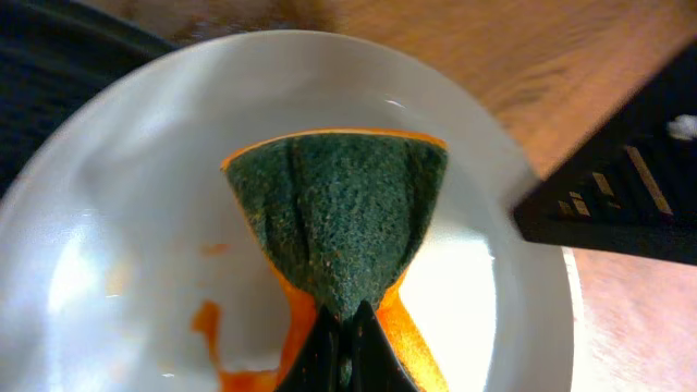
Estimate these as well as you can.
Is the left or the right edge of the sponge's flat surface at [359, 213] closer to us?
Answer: Left.
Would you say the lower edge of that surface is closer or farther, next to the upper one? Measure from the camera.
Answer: Closer.
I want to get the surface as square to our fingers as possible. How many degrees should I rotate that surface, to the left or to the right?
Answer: Turn it 9° left.
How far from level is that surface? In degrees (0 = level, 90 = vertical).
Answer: 16°.
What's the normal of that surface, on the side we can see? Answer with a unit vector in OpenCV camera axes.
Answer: [0.12, -0.27, -0.96]
